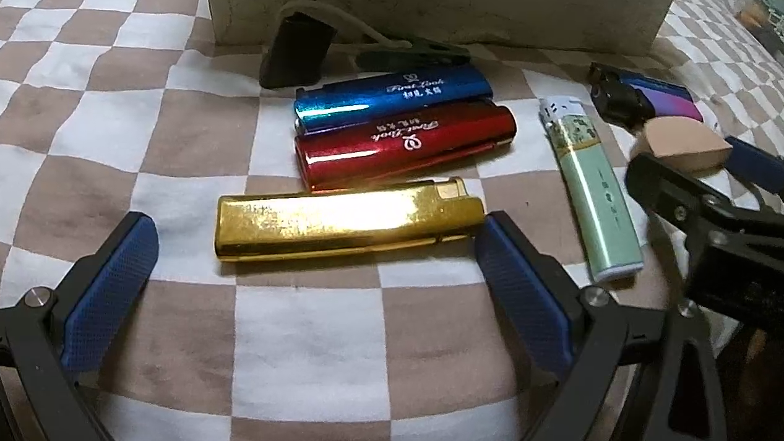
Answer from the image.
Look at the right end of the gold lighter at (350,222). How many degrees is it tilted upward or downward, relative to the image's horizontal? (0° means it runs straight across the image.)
5 deg up
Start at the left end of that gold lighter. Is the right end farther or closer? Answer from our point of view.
Farther
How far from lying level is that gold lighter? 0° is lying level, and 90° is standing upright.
0 deg
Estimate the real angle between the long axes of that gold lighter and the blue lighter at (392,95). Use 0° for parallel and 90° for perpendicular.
10 deg
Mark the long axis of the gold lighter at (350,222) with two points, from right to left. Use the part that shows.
(484,204) and (214,230)
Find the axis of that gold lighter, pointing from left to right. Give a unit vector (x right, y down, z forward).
[0.96, -0.11, 0.25]
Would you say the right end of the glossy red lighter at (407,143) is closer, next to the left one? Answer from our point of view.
No
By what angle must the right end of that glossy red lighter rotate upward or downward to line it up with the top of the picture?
Turn it 14 deg down
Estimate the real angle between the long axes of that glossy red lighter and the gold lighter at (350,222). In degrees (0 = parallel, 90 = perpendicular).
10 deg
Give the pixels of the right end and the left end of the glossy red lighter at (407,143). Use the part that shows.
(513,115) and (299,167)
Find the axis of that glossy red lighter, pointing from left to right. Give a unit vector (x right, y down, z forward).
[0.91, -0.26, 0.31]
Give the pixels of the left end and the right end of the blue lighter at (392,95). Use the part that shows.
(294,114) and (489,75)
